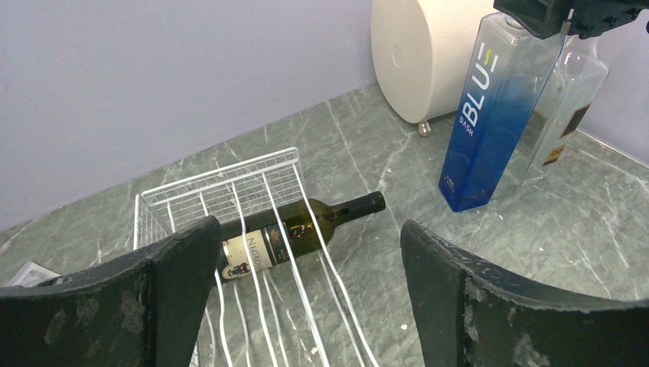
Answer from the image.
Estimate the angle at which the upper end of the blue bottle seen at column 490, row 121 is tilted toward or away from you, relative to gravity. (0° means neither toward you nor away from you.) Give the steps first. Ends: upper column 530, row 15; lower column 455, row 211
Axis, lower to upper (right, down, forward): [-0.05, -0.68, -0.74]
Up: [-0.10, -0.67, -0.73]
Result: away by 1°
